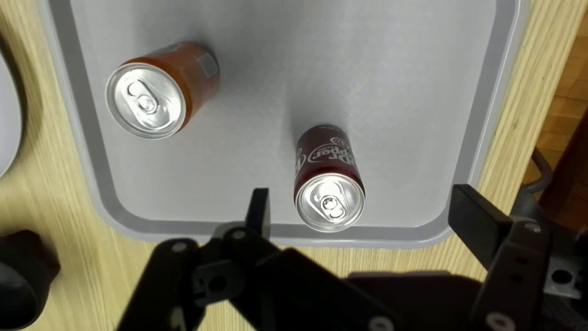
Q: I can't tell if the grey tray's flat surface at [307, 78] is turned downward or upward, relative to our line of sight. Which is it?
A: down
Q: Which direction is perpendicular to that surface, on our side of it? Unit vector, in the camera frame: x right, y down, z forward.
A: x=-0.03, y=0.43, z=-0.90
